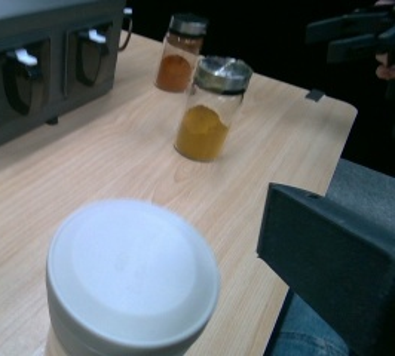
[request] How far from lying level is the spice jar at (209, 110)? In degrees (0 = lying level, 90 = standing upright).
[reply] 87 deg.
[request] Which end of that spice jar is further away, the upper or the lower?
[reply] Lower.
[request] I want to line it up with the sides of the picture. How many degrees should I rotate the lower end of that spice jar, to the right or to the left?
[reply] Turn it right by 17 deg.
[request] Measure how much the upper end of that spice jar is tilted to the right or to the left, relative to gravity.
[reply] Left by 3 deg.
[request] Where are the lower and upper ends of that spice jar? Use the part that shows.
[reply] (194, 159) and (226, 57)
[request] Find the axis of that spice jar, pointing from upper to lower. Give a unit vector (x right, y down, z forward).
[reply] x=-0.25, y=0.78, z=0.57
